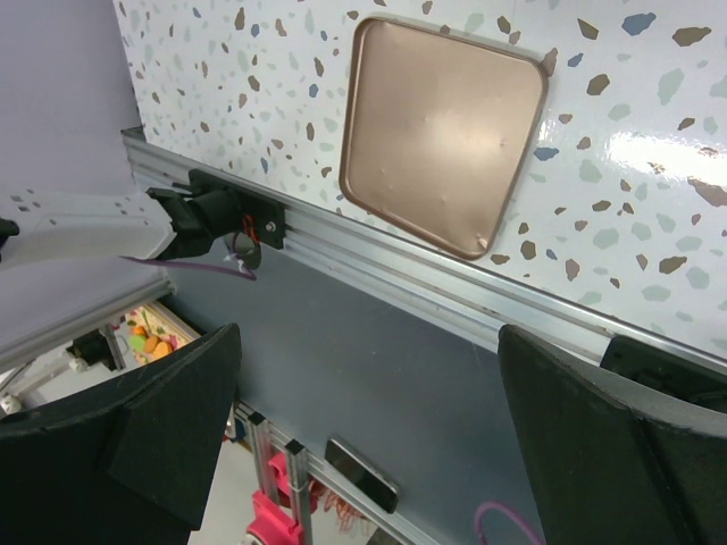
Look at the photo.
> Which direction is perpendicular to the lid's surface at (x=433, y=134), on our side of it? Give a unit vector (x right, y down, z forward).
(-0.62, 0.40, -0.68)
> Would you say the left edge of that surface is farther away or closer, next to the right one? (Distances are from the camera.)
Farther away
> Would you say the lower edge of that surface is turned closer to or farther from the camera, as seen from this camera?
Farther
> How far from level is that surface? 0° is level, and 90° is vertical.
0°
